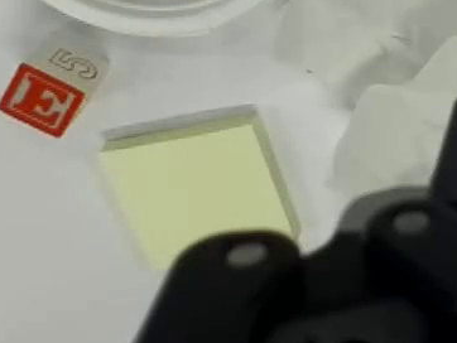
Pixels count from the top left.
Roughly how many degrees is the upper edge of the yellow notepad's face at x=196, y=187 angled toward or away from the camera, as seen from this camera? 37° toward
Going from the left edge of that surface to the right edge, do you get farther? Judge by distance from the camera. No
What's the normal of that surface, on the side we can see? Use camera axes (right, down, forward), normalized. (-0.23, 0.58, -0.78)
